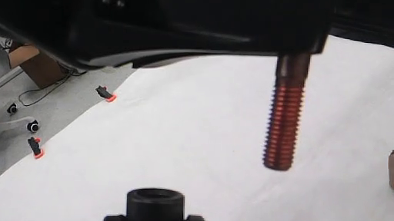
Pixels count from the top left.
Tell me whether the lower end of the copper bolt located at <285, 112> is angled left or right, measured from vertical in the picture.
left
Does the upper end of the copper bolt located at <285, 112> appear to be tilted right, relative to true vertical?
yes
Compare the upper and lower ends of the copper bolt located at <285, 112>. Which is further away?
lower
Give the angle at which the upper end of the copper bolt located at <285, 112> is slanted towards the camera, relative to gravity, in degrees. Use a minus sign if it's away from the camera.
-33
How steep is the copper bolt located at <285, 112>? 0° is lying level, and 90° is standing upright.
50 degrees
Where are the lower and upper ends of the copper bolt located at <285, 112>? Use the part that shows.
<277, 170> and <294, 53>
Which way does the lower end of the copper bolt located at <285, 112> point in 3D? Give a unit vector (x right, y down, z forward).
x=-0.09, y=0.98, z=0.18
